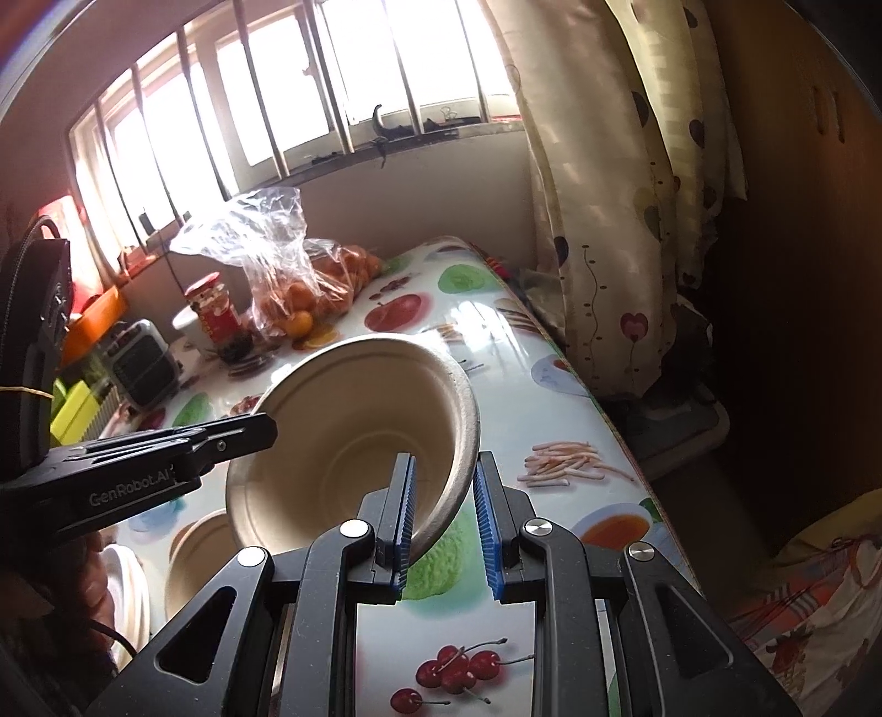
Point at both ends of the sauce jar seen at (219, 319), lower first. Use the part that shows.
(240, 359) and (200, 278)
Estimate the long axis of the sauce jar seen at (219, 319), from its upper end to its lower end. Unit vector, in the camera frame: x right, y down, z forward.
x=0.17, y=0.80, z=0.58
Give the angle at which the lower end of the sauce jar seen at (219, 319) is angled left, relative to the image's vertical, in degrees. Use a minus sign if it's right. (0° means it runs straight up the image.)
-26
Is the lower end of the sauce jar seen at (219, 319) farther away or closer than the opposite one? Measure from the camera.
farther away
